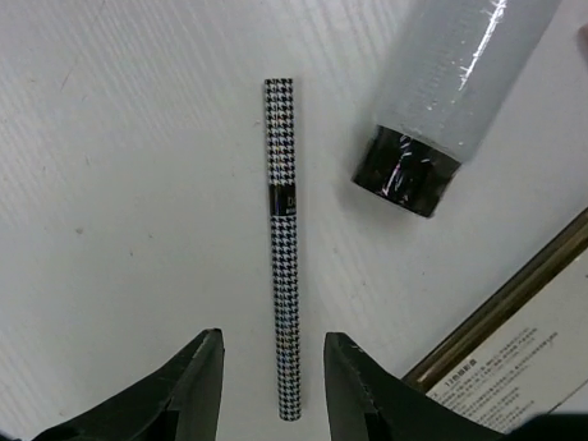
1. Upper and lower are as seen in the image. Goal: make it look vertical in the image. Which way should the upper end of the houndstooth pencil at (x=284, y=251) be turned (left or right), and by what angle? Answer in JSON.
{"turn": "right", "degrees": 2}
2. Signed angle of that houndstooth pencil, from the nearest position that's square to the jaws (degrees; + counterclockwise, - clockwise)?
2
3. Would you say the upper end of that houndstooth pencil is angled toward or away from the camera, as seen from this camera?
Toward
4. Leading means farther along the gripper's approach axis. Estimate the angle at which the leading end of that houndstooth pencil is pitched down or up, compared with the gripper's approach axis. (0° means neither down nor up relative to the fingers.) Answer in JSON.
{"direction": "up", "degrees": 60}
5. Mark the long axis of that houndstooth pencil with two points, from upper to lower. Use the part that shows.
(x=277, y=79) and (x=290, y=420)
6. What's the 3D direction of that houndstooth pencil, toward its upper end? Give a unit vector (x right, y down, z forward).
(-0.03, -0.97, -0.22)
